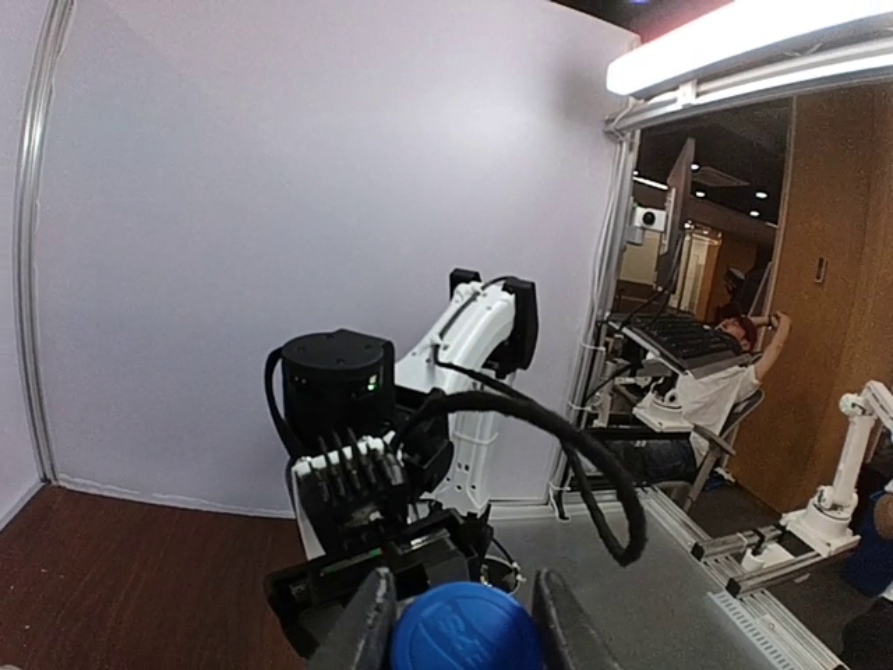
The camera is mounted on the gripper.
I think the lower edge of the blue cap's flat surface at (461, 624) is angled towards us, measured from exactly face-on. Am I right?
yes

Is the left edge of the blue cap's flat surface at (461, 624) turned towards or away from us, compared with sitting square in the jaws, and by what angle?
4° towards us

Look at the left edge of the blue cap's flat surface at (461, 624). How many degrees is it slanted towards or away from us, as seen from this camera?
4° towards us

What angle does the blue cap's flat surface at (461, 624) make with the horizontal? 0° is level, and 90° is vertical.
33°

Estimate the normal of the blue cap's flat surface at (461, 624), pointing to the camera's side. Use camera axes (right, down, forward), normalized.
x=0.05, y=-0.70, z=-0.71

